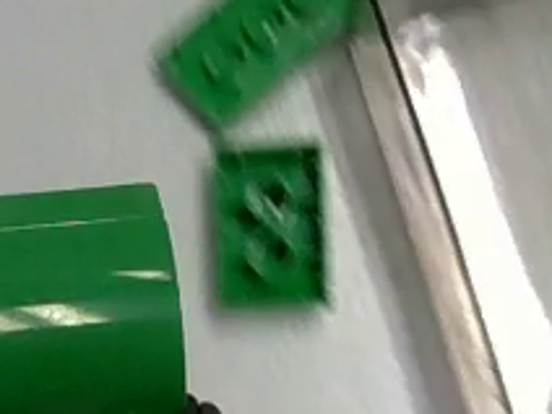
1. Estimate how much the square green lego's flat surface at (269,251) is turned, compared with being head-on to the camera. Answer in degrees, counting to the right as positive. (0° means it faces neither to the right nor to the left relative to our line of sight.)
-1
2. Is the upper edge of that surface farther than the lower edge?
Yes
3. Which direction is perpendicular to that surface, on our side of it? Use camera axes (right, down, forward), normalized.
[-0.01, -0.27, -0.96]
